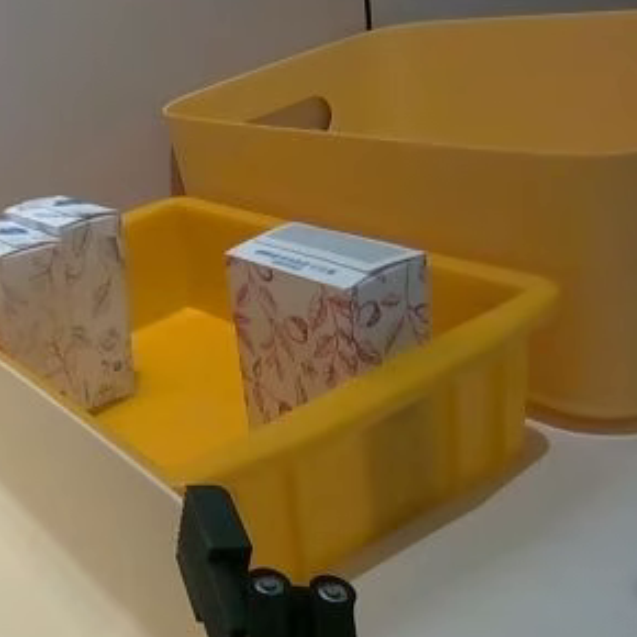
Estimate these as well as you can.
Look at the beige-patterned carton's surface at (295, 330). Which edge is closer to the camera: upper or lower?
upper
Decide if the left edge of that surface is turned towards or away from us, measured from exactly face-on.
away
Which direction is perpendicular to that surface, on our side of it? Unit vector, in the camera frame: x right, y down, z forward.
(-0.68, 0.44, -0.59)
